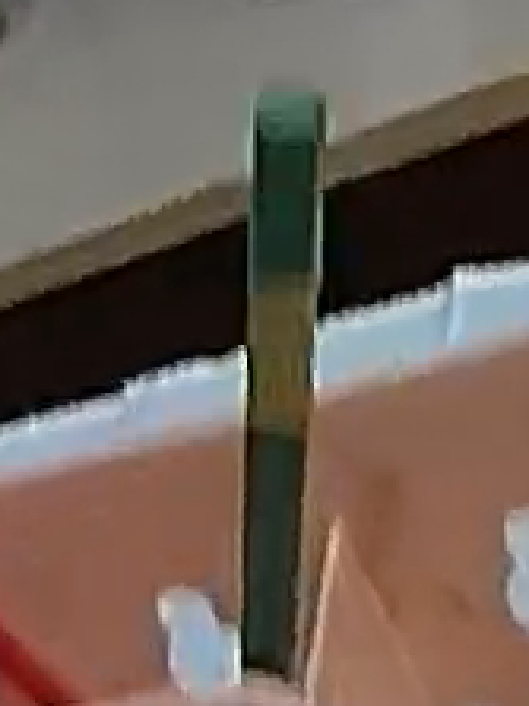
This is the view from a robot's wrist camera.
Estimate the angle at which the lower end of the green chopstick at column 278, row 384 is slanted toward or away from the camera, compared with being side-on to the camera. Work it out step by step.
Ends: lower column 267, row 678; upper column 291, row 89
Axis, upper to lower (right, down, forward): x=-0.03, y=0.77, z=0.64
Result: Away by 42 degrees.
